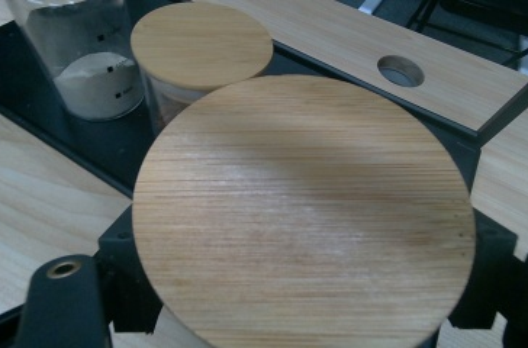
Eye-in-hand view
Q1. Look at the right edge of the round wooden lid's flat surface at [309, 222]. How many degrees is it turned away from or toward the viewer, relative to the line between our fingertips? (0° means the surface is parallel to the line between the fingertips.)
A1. 0 degrees

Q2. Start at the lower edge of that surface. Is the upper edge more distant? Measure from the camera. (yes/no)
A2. Yes

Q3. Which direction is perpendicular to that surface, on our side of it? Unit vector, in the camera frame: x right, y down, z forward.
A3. [0.02, -0.50, -0.87]

